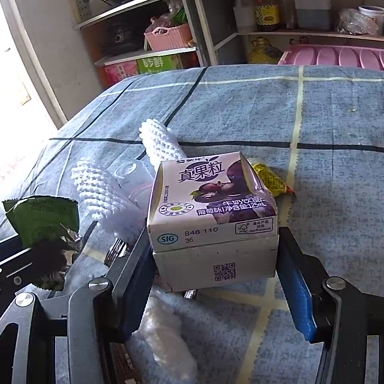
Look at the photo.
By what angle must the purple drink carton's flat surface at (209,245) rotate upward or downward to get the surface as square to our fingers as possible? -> Turn it 6° up.
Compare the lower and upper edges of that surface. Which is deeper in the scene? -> Lower.
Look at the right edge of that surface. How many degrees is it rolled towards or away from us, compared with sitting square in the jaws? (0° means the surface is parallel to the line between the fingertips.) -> 4° away.
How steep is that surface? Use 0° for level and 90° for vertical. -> 71°.
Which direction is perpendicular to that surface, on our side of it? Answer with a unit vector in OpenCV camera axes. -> x=-0.01, y=0.43, z=-0.90
